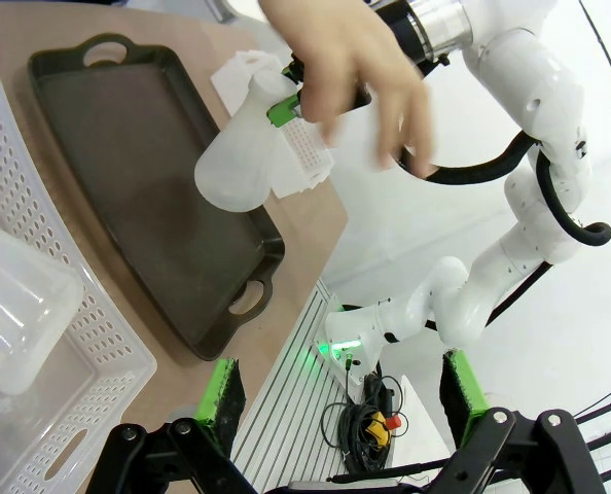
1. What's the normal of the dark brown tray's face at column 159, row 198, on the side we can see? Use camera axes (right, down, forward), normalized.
(0.83, -0.35, -0.43)
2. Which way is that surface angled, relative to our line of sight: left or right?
Right
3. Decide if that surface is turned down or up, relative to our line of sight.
Up
